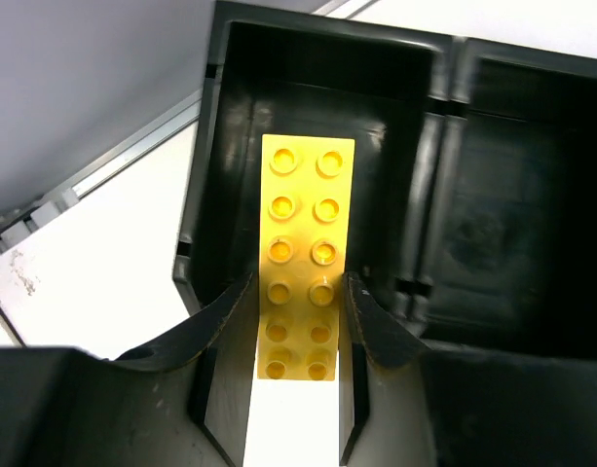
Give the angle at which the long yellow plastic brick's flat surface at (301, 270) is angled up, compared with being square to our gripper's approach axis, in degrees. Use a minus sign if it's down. 39
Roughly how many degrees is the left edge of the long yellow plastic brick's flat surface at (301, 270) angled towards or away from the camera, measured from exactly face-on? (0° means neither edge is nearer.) 0 degrees
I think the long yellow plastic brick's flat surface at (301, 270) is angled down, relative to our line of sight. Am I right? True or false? True
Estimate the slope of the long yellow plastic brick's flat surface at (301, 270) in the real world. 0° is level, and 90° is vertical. 9 degrees
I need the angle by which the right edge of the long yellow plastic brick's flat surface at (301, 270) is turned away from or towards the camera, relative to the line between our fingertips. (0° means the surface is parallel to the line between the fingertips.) Away by 1 degree
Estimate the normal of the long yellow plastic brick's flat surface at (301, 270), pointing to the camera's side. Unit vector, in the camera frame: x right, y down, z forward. x=-0.01, y=0.19, z=-0.98
